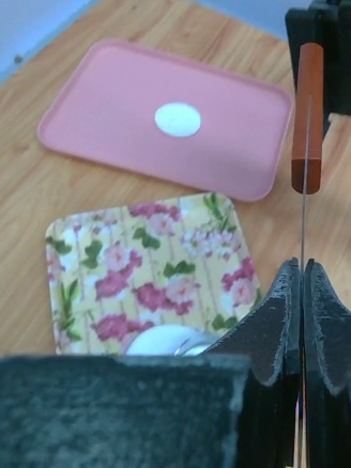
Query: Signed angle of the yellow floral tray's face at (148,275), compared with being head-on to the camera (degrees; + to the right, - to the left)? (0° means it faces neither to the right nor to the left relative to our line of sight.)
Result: -4
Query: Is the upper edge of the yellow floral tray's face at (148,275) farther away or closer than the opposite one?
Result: farther away
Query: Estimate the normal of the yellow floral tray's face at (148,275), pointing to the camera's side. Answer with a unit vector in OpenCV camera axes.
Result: [-0.02, -0.49, -0.87]
